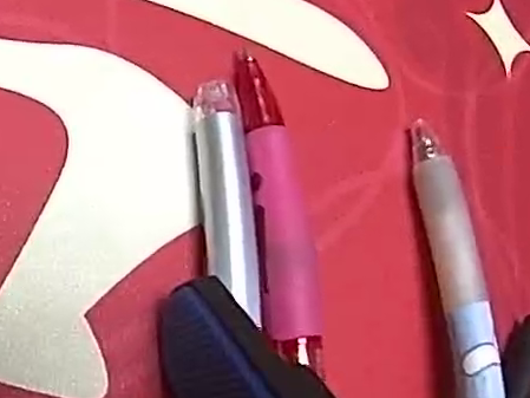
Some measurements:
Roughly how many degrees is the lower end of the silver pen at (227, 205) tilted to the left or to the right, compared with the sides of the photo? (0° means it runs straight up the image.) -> To the right by 8 degrees.
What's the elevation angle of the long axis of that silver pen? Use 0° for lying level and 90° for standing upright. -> 4 degrees.
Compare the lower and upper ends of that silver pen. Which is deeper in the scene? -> The upper end.
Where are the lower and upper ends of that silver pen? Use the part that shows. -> (241, 328) and (207, 83)
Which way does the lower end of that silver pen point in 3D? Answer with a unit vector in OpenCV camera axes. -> (0.17, 0.92, -0.35)
